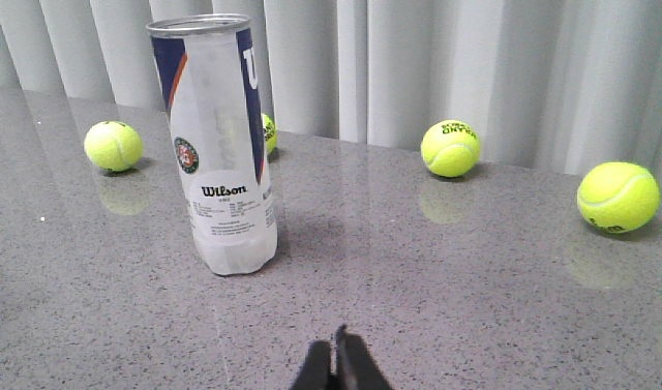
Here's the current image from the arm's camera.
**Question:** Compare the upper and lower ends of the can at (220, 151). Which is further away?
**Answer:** The lower end.

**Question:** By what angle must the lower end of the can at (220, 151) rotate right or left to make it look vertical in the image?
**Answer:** Turn it left by 8°.

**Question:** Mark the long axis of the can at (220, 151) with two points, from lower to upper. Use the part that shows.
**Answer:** (238, 274) and (199, 14)

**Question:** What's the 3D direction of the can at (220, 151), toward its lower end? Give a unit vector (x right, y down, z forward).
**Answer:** (0.02, 0.88, 0.47)

